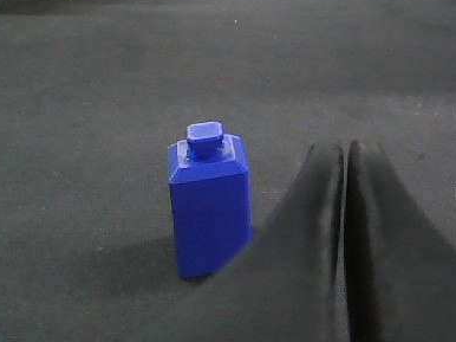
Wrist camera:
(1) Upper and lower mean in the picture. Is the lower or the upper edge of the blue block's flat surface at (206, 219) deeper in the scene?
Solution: The lower edge.
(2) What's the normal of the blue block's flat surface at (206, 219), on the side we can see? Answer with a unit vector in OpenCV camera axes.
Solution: x=0.07, y=0.50, z=-0.86
